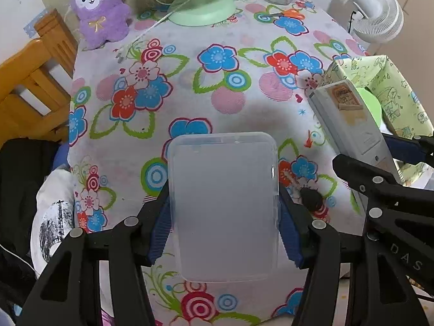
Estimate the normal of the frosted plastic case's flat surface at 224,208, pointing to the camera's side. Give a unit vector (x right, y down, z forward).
[-0.02, -0.05, -1.00]
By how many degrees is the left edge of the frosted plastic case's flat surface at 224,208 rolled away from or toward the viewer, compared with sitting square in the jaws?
0 degrees
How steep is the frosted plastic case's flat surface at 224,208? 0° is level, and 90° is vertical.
13 degrees
